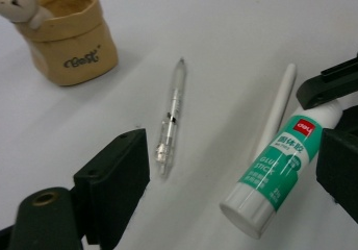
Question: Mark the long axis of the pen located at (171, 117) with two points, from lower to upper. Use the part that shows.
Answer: (160, 175) and (183, 59)

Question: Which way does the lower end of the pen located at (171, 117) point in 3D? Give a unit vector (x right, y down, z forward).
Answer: (-0.15, 0.87, -0.47)

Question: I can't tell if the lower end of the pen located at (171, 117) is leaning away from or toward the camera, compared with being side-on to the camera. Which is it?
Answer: Toward

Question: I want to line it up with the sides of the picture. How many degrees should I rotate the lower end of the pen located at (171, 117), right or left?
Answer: Turn it right by 11°

